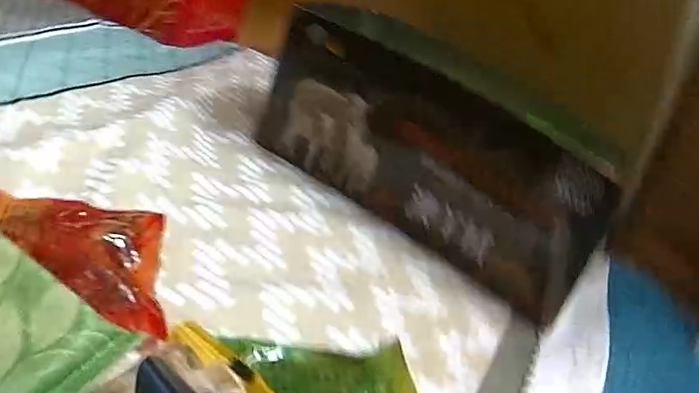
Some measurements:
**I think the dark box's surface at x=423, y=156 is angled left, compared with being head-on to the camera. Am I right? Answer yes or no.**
yes

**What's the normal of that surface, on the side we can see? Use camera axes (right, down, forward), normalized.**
x=-0.35, y=0.15, z=-0.93

